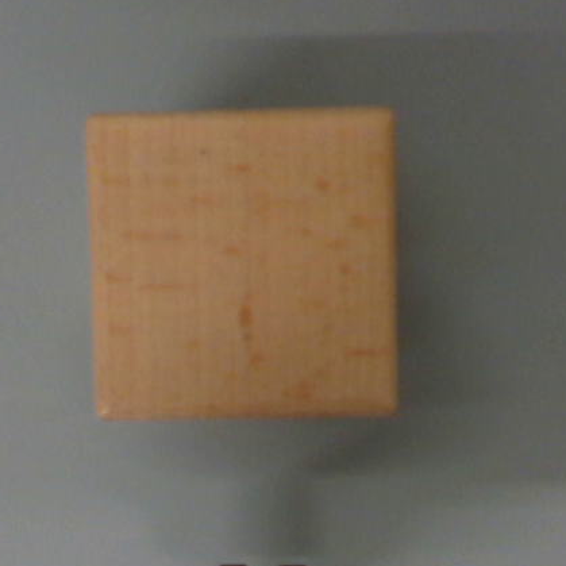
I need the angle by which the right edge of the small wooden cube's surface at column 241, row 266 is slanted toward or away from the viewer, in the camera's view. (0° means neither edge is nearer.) Toward by 3 degrees.
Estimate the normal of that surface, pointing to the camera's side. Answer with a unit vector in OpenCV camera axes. (0.00, 0.01, -1.00)
